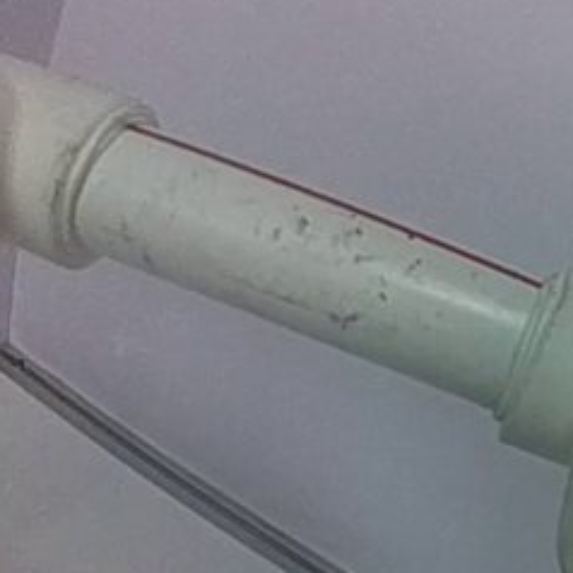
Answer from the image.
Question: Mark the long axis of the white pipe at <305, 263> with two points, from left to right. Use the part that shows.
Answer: <88, 178> and <520, 351>

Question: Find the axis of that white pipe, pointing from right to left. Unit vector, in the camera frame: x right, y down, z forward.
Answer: (-0.89, -0.37, 0.26)

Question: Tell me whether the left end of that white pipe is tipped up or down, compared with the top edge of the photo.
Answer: up

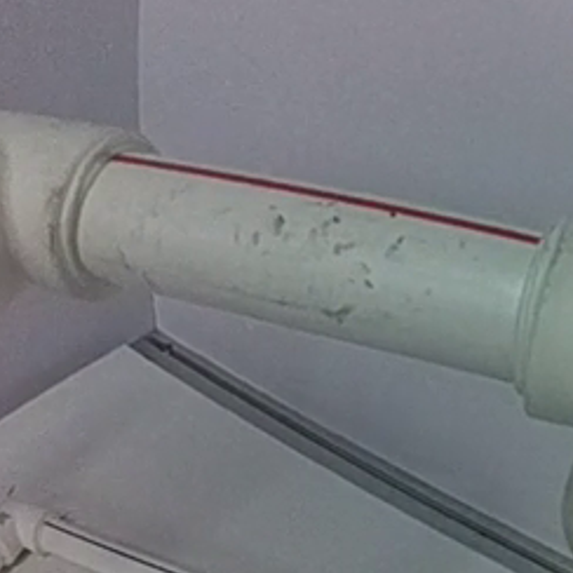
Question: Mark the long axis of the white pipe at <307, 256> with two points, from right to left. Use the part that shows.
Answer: <529, 316> and <83, 200>

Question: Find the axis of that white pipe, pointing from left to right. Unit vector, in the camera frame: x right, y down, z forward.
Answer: (0.87, 0.24, -0.42)

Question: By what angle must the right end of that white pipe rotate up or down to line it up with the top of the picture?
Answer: turn it up by 15°

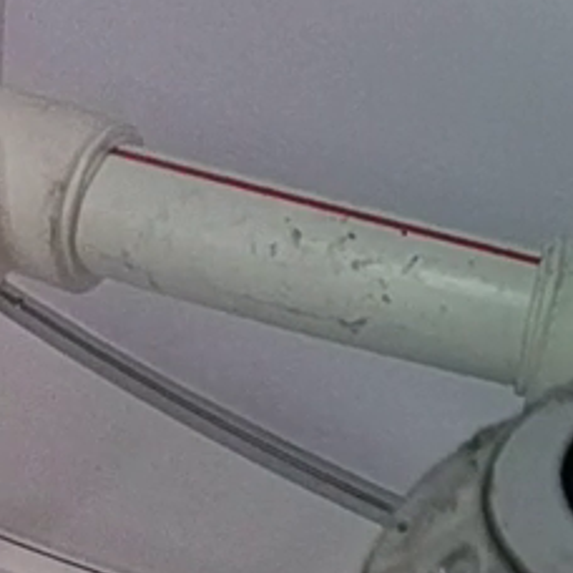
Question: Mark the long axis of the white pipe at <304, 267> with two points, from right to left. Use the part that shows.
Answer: <527, 330> and <82, 200>

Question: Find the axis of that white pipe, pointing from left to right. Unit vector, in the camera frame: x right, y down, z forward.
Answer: (0.93, 0.26, -0.24)

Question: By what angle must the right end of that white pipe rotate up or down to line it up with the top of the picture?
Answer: turn it up by 16°

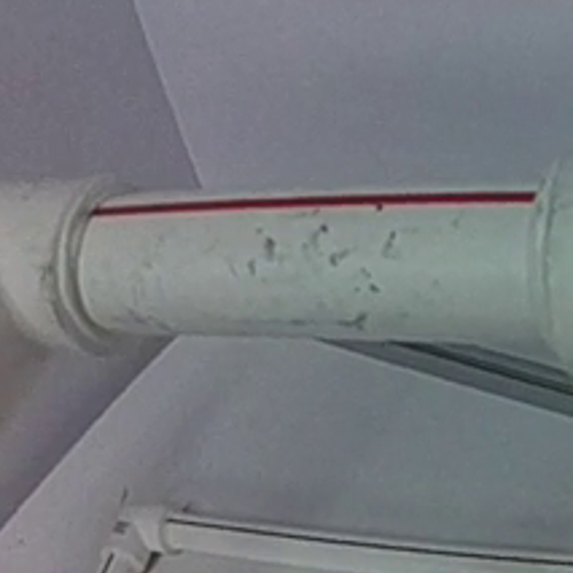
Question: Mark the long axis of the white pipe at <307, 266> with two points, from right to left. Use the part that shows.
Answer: <538, 268> and <76, 268>

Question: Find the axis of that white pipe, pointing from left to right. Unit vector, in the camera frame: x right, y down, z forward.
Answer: (0.85, 0.01, -0.52)

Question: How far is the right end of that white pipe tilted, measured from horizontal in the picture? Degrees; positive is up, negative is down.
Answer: 0

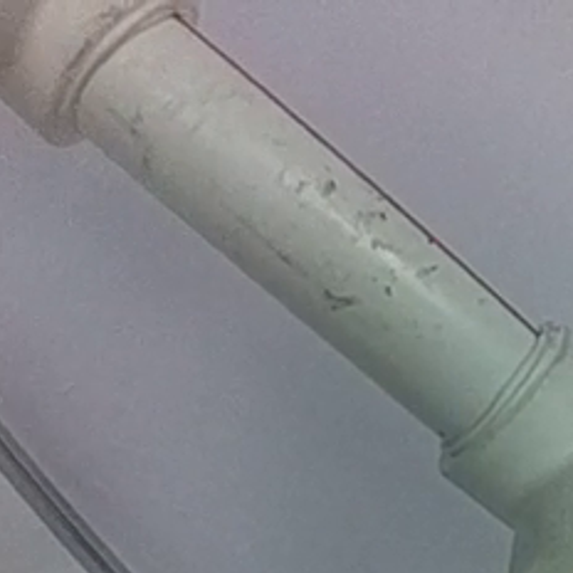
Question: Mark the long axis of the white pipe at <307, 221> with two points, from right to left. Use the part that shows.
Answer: <498, 395> and <114, 49>

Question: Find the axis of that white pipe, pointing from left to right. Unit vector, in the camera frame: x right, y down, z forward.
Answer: (0.74, 0.66, -0.09)

